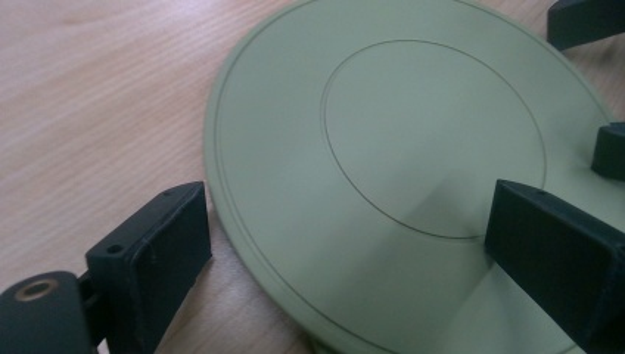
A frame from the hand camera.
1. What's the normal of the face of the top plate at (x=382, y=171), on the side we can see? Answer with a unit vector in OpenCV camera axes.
x=0.12, y=-0.41, z=-0.91
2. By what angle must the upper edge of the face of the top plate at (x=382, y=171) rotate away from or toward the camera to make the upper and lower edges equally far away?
Turn it toward the camera by 26 degrees.
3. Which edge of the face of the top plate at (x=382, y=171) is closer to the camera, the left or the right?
Left.
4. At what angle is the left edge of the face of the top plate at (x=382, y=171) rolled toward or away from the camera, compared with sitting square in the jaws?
Toward by 7 degrees.
